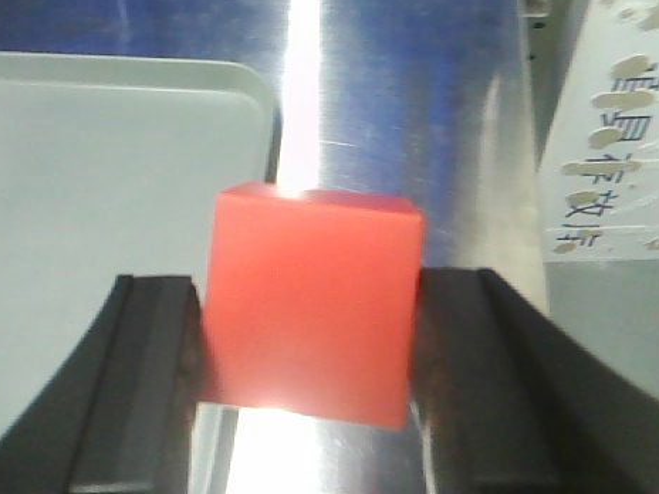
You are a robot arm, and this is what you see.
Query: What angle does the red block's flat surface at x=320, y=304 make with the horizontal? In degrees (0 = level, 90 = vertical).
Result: 37 deg
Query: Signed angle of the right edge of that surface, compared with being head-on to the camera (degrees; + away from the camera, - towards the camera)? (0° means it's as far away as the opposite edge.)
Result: -3
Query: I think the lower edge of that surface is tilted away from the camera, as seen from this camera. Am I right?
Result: yep
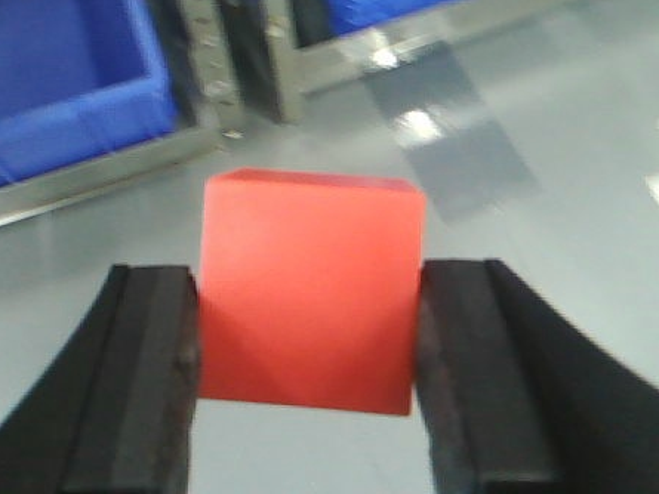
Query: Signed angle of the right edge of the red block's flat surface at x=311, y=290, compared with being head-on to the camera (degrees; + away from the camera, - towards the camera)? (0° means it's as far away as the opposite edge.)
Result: -1
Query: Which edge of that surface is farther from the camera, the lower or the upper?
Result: lower
